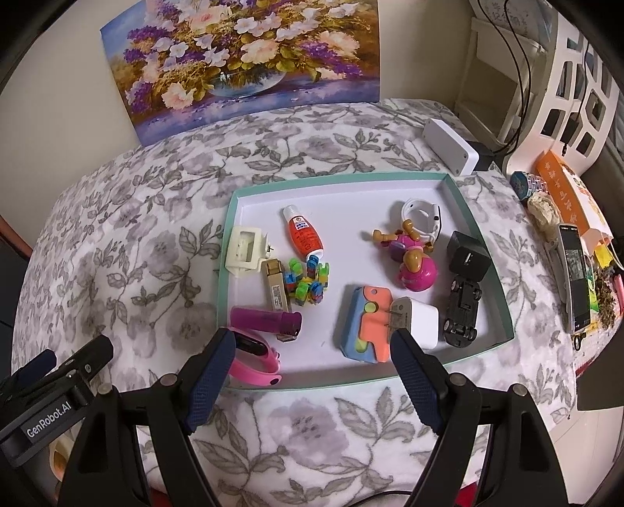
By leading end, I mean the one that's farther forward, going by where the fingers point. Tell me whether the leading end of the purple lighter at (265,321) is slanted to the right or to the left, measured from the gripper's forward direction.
left
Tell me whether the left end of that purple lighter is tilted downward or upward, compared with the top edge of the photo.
up
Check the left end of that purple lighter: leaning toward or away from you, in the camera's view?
away
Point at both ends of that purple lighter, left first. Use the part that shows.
(229,315) and (301,326)
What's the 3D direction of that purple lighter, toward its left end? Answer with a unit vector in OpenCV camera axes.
(-0.87, 0.05, 0.50)
